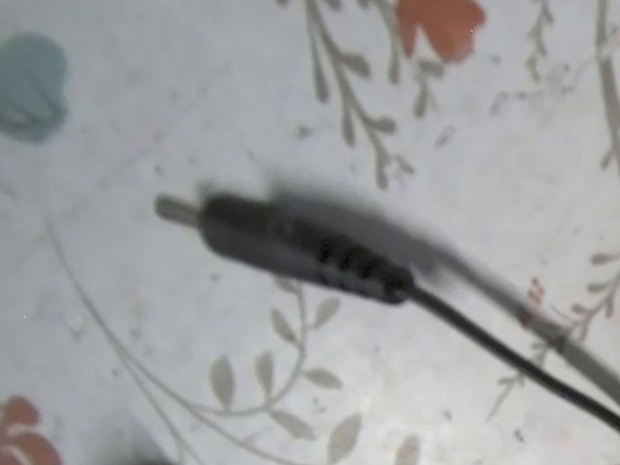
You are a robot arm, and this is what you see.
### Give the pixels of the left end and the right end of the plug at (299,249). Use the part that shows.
(156,201) and (414,288)

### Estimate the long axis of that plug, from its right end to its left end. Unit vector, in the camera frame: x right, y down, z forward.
x=-0.72, y=-0.19, z=0.66

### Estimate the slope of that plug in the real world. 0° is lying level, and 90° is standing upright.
2°.

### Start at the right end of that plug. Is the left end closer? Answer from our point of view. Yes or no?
No.

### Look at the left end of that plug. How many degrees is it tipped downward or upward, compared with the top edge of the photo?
Up by 19°.

